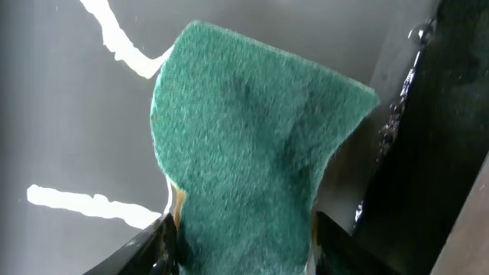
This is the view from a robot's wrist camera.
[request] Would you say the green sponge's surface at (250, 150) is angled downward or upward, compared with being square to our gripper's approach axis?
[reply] up
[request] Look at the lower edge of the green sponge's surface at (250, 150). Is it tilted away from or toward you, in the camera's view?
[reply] away
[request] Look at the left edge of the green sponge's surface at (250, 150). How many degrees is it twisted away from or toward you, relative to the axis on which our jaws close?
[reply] 0 degrees
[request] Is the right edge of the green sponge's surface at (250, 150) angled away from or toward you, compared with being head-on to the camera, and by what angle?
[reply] 1 degree away
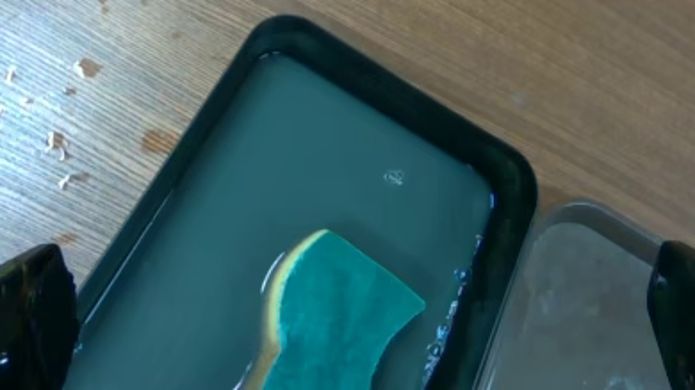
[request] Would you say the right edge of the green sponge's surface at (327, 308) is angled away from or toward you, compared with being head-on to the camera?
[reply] away
